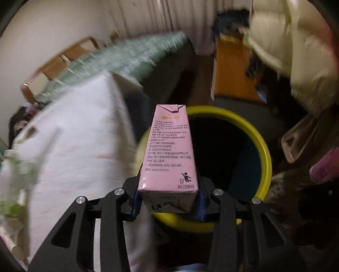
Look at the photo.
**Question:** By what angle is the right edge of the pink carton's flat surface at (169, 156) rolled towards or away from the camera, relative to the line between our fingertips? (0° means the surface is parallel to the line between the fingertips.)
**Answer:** towards the camera by 1 degree

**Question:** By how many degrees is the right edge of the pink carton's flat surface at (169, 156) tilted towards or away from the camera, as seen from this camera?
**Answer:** towards the camera by 1 degree

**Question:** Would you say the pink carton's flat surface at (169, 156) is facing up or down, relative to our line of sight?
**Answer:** up

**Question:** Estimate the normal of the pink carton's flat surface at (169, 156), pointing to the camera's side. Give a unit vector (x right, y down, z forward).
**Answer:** x=-0.01, y=-0.77, z=-0.64

